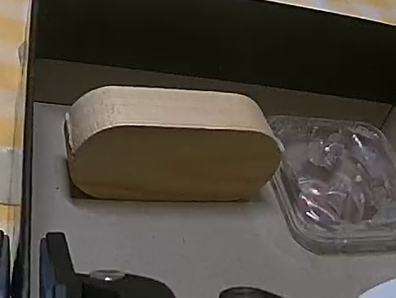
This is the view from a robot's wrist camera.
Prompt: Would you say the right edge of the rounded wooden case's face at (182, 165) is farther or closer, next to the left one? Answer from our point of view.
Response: Farther.

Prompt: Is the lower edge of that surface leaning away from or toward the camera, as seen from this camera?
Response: Away from the camera.

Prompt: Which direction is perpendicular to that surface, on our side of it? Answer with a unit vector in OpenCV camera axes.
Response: (0.26, 0.64, -0.72)

